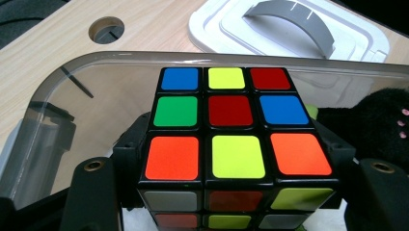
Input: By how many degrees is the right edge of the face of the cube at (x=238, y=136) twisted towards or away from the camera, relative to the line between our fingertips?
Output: towards the camera by 1 degree
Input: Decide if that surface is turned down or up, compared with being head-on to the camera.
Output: up
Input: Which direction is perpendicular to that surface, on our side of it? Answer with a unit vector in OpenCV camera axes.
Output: x=-0.02, y=-0.63, z=-0.78
